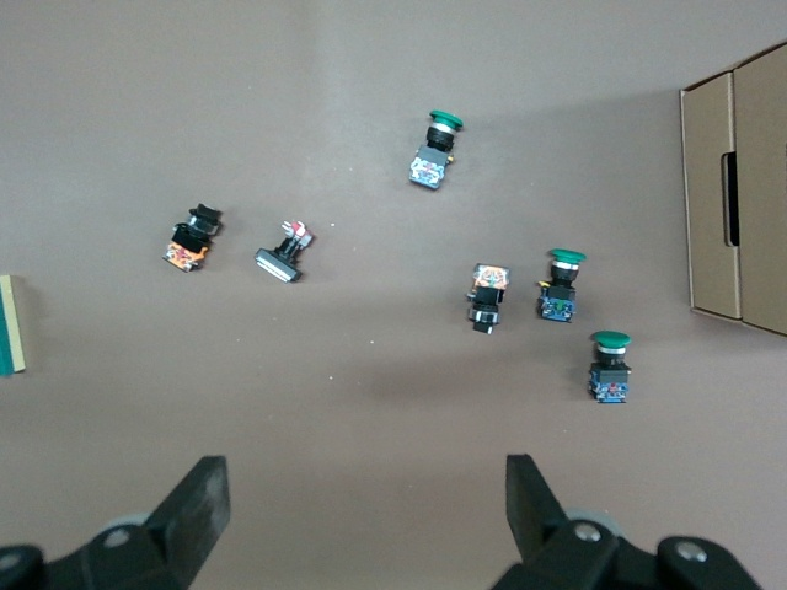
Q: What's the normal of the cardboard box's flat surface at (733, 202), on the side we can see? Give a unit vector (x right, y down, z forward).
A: [-0.99, 0.12, 0.07]
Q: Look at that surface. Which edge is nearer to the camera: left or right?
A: the right edge
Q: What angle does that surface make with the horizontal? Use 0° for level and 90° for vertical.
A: 90°
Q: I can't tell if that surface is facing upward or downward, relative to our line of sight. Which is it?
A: downward
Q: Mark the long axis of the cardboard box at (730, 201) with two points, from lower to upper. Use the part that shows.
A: (735, 334) and (725, 60)
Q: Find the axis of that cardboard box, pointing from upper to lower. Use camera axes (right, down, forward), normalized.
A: [0.13, 0.98, 0.13]
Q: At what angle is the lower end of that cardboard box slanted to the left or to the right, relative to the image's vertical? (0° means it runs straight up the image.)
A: 2° to the right
